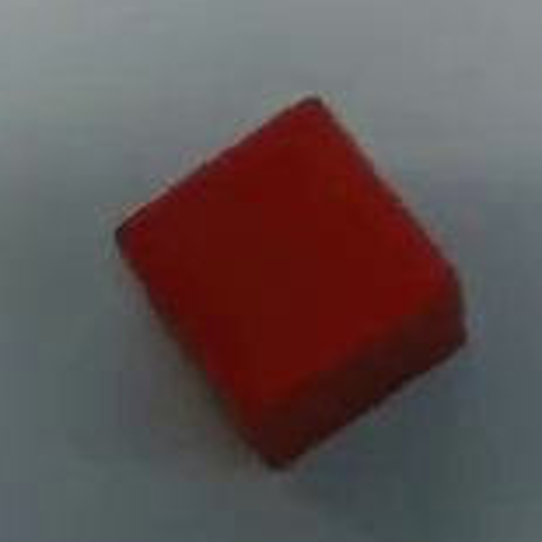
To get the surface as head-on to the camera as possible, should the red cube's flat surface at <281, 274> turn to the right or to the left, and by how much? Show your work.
Normal (right, down, forward): x=-0.12, y=-0.33, z=-0.94
Result: turn it right by 7 deg
